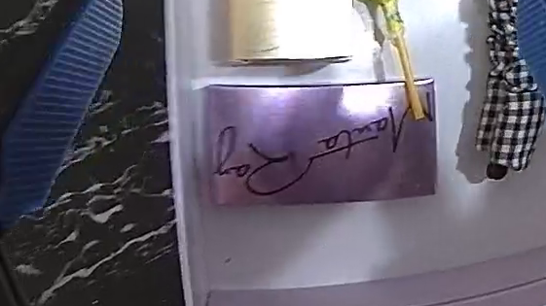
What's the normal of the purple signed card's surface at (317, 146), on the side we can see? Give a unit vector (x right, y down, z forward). x=0.05, y=0.18, z=-0.98
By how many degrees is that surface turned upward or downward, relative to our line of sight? 10 degrees downward
